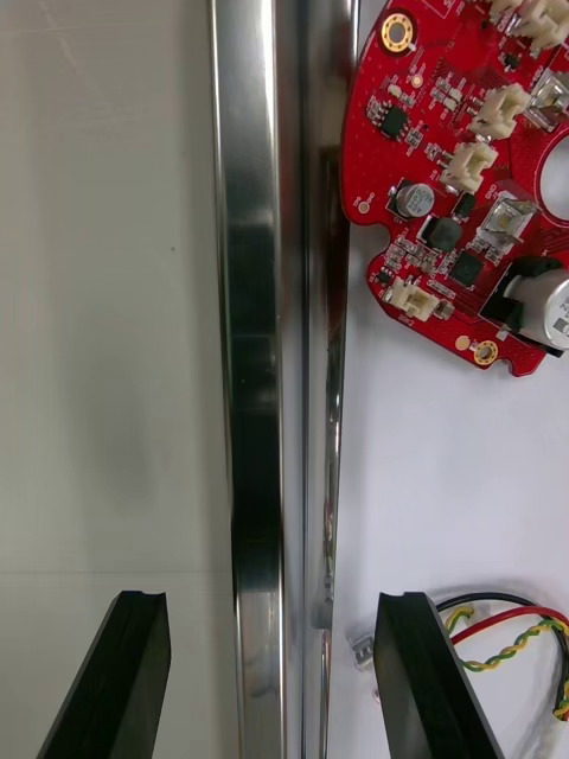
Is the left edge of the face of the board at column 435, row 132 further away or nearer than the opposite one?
Nearer

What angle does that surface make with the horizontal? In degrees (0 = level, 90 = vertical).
10°

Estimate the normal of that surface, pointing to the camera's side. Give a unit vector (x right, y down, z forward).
[0.17, 0.33, -0.93]

